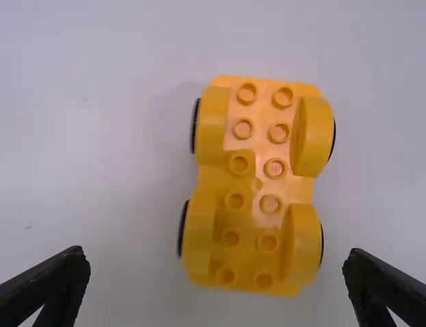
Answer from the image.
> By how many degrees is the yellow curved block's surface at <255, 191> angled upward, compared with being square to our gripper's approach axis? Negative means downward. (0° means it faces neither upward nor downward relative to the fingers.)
28
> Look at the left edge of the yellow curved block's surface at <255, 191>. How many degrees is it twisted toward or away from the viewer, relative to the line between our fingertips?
Away by 2°
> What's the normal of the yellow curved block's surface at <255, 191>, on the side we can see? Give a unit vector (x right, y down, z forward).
(-0.04, -0.05, -1.00)
